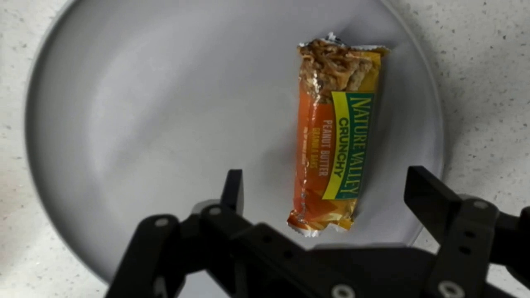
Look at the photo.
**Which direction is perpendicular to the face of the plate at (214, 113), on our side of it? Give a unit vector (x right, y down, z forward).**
[-0.01, 0.34, -0.94]

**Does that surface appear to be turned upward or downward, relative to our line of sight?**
down

